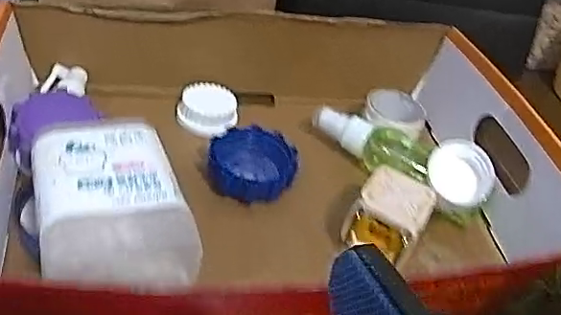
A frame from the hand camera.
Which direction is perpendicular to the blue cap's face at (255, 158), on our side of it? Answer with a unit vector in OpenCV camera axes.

(0.27, -0.72, -0.64)

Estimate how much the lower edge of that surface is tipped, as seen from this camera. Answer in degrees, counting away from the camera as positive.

-48

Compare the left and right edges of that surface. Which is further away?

The right edge

